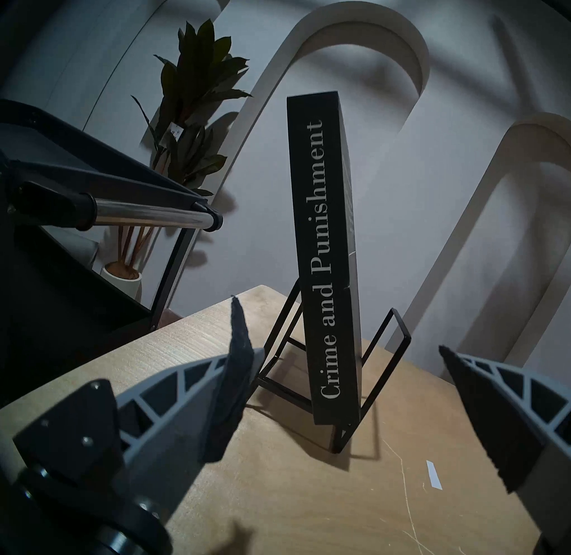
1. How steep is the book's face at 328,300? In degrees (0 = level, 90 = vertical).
89°
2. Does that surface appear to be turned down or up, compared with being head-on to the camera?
Down
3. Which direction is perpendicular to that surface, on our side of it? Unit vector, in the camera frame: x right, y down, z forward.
[-0.27, 0.14, -0.95]
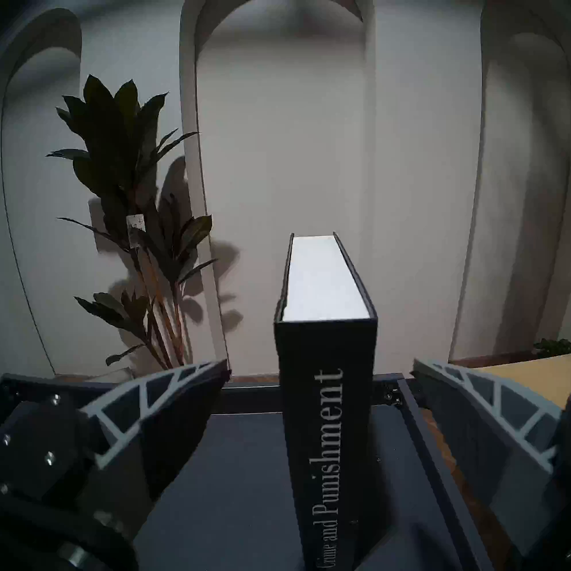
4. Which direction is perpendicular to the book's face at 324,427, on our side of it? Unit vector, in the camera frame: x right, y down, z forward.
[-0.09, 0.38, -0.92]
